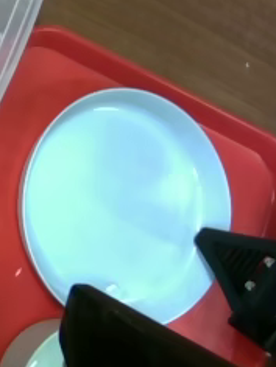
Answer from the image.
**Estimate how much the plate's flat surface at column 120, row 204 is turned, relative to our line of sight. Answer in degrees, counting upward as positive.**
-3

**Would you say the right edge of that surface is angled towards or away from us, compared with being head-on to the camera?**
Away from us.

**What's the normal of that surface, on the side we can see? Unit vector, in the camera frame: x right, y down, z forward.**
(0.65, 0.01, -0.76)

